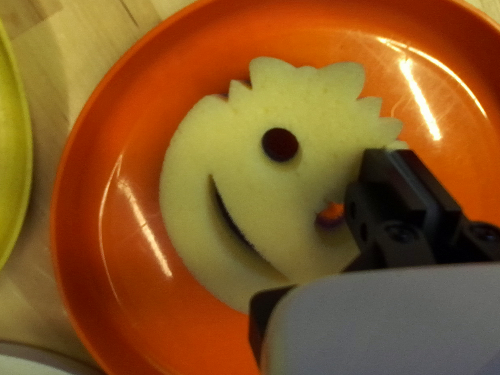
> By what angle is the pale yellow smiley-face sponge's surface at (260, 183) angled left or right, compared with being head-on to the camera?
6 degrees left
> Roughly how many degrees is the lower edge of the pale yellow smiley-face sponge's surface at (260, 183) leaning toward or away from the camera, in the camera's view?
7 degrees away
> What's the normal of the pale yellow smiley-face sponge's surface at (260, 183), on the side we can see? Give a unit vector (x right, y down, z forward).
x=-0.13, y=0.13, z=-0.98
